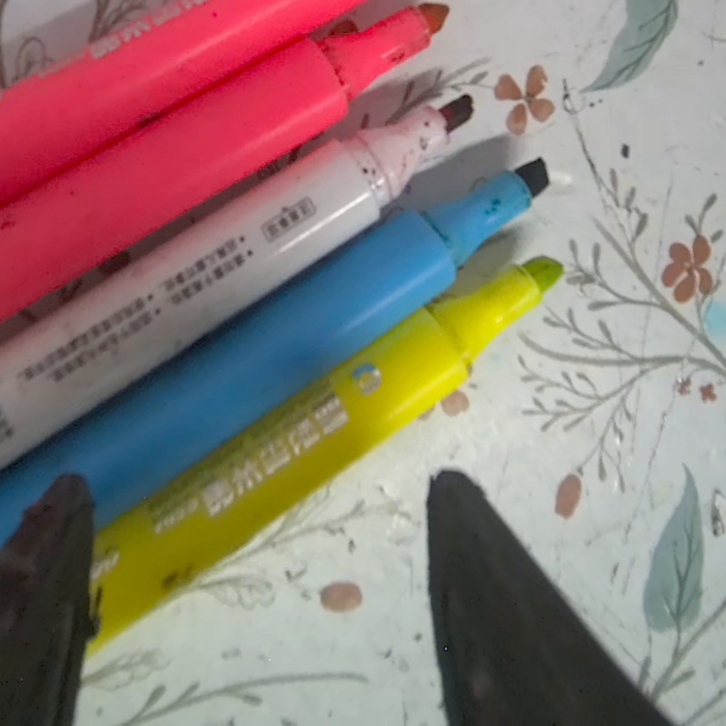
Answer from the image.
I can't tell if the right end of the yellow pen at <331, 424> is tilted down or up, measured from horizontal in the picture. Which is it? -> up
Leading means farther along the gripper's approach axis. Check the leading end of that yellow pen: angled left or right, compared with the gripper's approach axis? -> right
